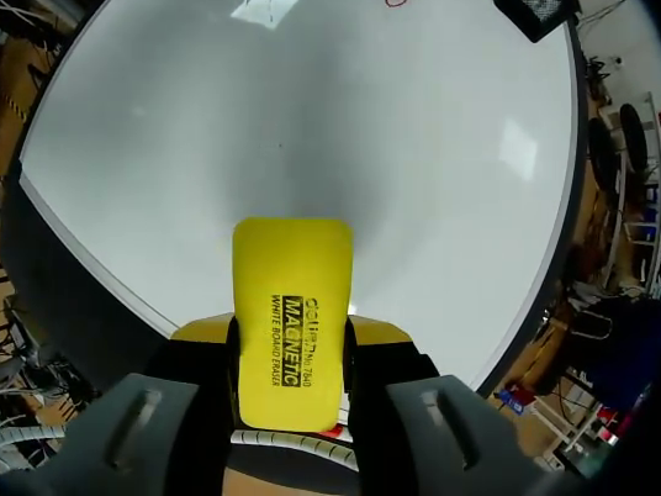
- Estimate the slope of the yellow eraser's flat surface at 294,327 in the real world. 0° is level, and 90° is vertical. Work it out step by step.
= Normal (right, down, forward): x=0.13, y=0.06, z=-0.99
Up: x=0.10, y=0.16, z=-0.98
Result: 6°
